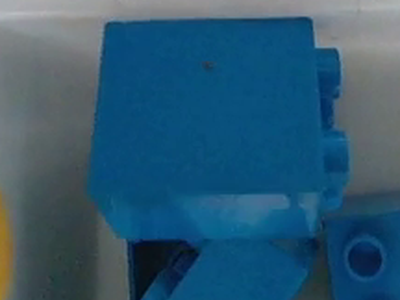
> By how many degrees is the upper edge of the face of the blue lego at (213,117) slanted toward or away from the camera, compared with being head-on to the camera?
7 degrees away from the camera
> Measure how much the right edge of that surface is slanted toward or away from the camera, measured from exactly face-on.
1 degree toward the camera
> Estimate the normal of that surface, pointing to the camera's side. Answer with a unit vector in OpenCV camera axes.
[-0.03, -0.08, -1.00]
